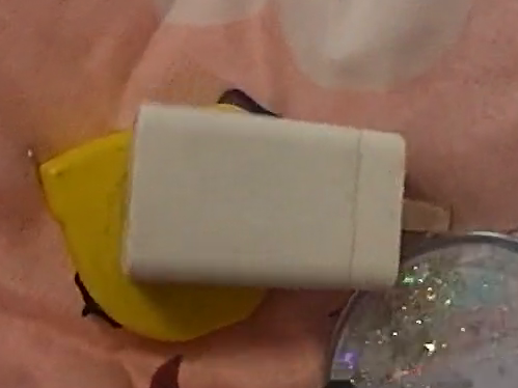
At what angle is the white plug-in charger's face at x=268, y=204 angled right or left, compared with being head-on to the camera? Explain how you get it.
Normal (right, down, forward): [0.11, -0.07, -0.99]
Result: right by 7 degrees
